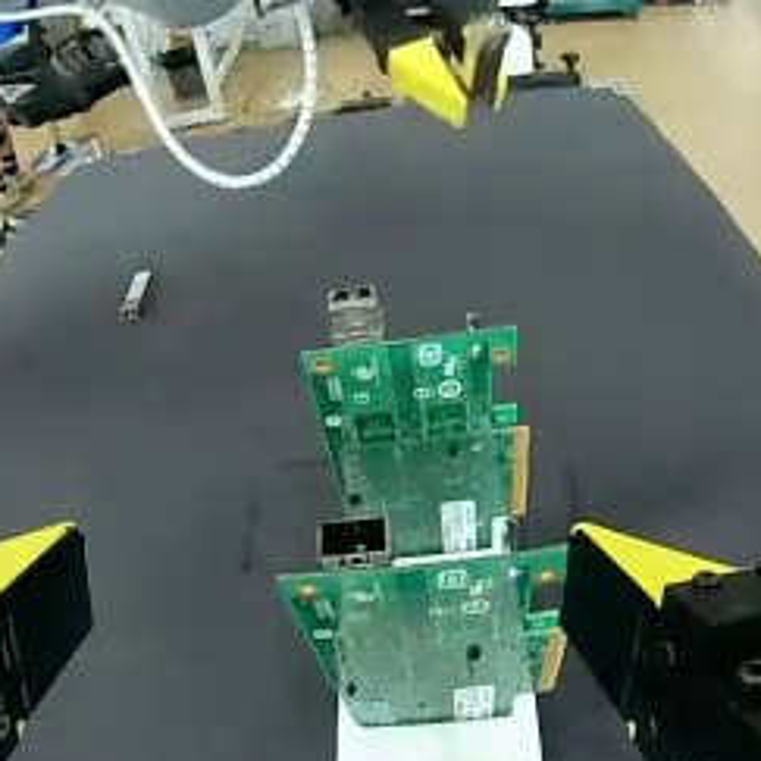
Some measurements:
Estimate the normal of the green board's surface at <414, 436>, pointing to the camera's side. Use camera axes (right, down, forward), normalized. x=0.06, y=0.70, z=-0.71
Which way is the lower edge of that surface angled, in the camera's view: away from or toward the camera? away from the camera
